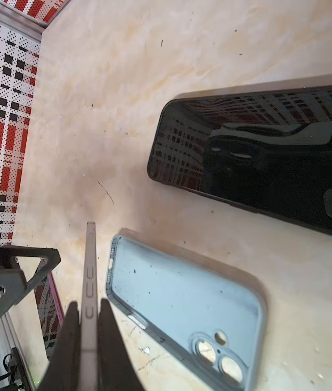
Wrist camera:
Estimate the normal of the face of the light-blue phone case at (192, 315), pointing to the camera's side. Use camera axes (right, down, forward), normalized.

(-0.59, -0.08, -0.80)

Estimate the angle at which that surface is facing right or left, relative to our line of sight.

33 deg left

